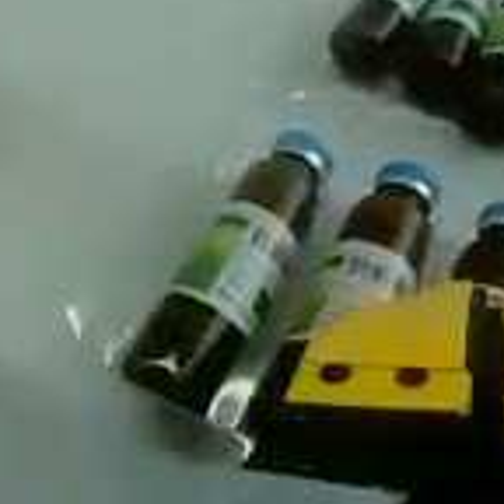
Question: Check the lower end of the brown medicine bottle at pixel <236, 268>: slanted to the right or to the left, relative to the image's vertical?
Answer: Left

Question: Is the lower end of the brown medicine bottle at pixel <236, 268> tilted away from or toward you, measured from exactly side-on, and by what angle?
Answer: 33° toward

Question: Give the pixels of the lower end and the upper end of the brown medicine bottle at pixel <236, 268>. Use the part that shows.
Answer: <158, 398> and <316, 138>

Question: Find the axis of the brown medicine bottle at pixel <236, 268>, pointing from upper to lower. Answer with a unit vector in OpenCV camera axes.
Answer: x=-0.44, y=0.72, z=-0.54

